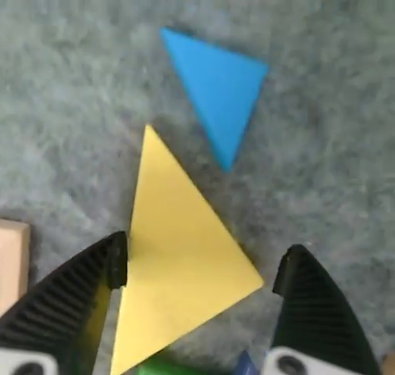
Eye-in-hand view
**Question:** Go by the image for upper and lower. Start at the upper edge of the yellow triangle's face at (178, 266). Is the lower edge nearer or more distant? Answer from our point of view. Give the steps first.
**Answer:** Normal (right, down, forward): x=0.05, y=0.16, z=-0.99
Result: More distant

